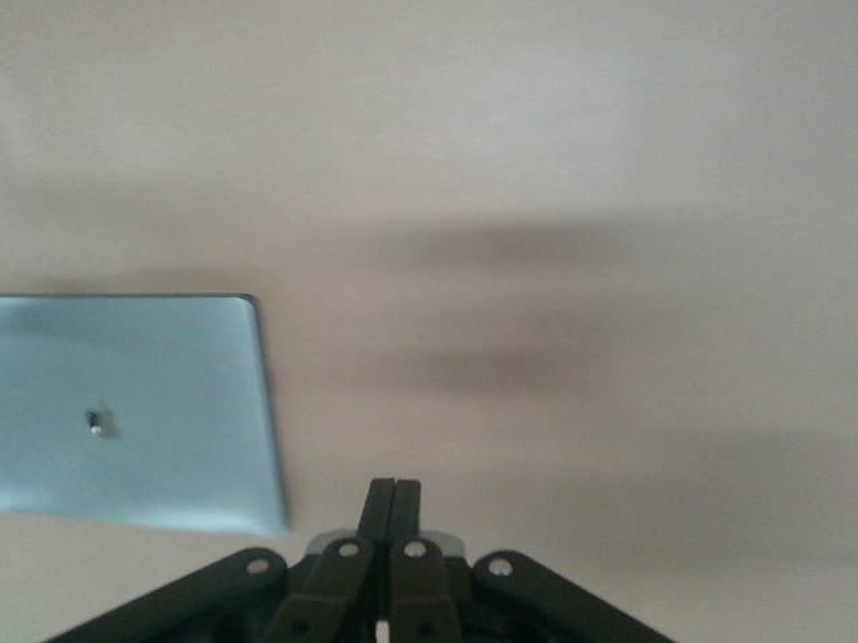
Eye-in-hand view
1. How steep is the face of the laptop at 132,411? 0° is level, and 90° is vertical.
1°.
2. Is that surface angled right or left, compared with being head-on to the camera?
Left.
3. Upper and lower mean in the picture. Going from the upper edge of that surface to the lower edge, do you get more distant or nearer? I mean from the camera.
More distant.
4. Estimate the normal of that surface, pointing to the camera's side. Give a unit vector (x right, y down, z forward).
(-0.18, 0.29, -0.94)
